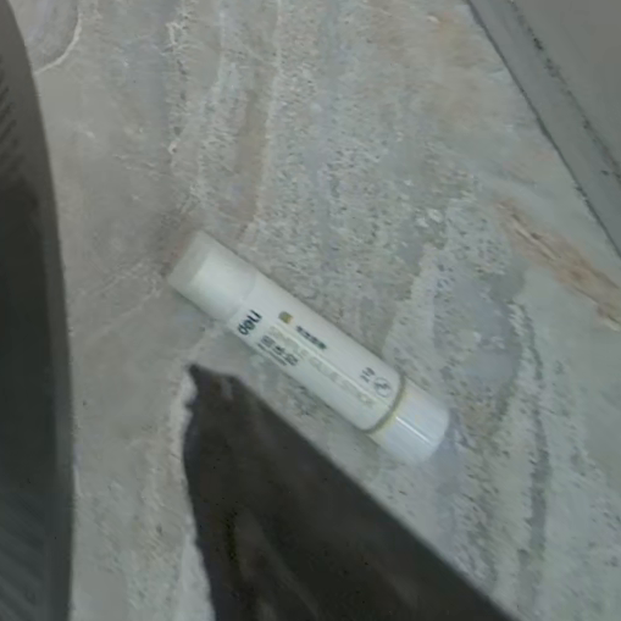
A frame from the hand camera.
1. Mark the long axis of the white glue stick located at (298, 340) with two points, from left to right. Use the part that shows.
(183, 252) and (437, 446)
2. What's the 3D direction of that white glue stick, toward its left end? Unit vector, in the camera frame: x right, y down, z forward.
(-0.80, -0.56, -0.21)
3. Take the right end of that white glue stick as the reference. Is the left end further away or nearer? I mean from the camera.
nearer
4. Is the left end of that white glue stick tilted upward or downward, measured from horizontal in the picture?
up
